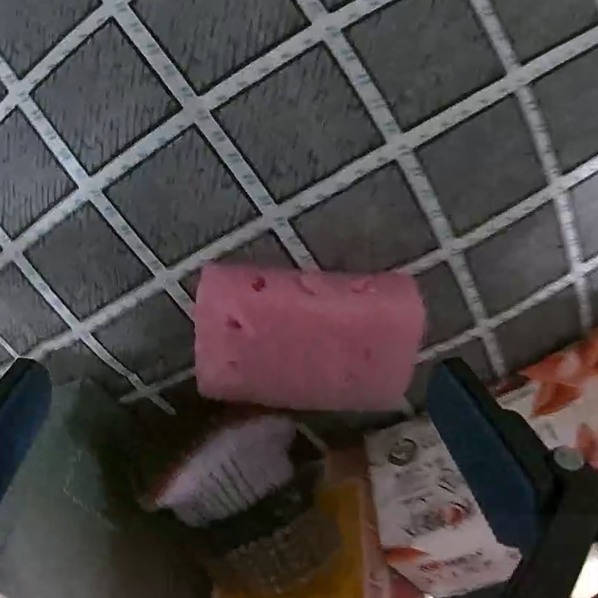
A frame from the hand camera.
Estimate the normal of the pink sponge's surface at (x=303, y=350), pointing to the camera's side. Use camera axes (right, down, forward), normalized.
(0.00, 0.42, -0.91)
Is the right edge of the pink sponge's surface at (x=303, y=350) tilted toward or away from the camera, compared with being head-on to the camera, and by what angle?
0 deg
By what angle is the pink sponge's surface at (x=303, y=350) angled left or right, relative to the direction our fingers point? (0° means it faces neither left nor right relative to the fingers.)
left by 8 deg
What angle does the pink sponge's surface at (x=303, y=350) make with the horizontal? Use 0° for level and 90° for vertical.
10 deg
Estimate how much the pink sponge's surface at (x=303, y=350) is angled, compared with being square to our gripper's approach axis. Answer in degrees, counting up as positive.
-2
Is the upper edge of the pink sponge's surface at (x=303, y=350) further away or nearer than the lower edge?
nearer
